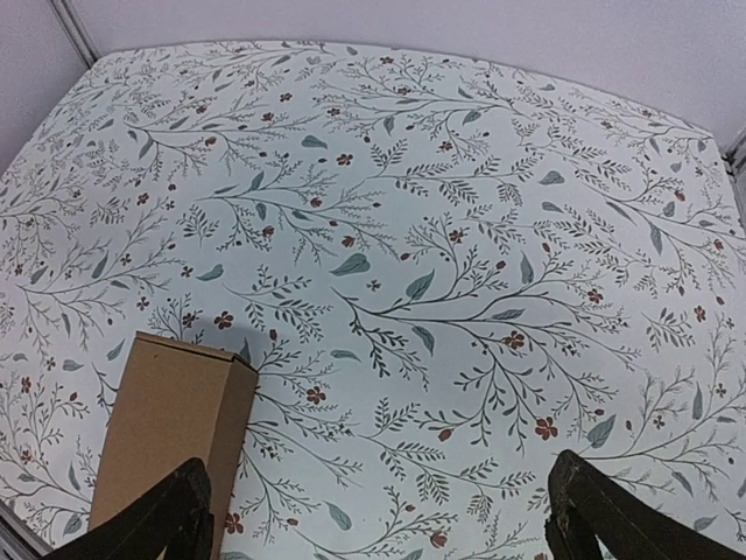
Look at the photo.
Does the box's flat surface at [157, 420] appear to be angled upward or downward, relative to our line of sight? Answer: Upward
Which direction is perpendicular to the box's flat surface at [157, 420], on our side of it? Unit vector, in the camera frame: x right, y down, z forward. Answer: x=-0.06, y=-0.44, z=-0.89
